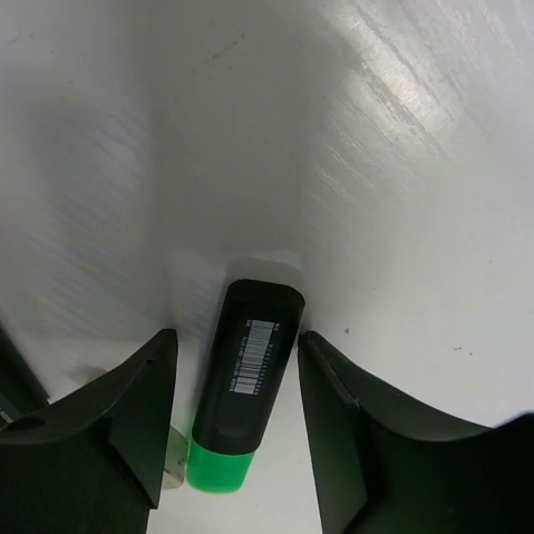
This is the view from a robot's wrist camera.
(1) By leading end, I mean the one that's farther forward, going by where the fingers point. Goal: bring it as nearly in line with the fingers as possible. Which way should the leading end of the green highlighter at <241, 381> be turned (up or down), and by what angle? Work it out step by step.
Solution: Ends: upper <269, 281>; lower <210, 493>
Axis, lower to upper (right, down, forward): (0.22, -0.84, -0.49)
Fingers: (-0.04, -0.75, 0.66)
Result: turn it down by 73°
